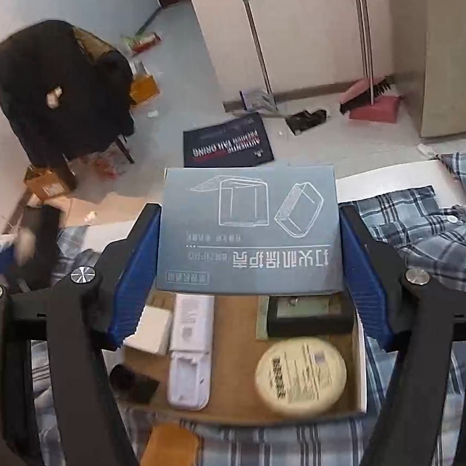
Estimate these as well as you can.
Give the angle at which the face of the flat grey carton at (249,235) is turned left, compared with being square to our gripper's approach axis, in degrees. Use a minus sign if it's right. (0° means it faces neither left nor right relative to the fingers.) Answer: 4
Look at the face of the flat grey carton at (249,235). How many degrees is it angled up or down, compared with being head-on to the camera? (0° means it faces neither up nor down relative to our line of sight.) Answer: 11° up
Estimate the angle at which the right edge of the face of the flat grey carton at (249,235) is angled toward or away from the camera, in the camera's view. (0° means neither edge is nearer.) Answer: 2° toward the camera
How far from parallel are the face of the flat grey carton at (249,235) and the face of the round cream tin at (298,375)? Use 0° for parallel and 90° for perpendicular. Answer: 24°
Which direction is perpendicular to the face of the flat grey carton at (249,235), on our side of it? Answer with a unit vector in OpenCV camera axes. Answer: x=-0.08, y=-0.19, z=-0.98
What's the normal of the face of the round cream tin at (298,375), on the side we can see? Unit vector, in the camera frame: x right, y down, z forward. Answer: x=-0.26, y=-0.52, z=-0.81
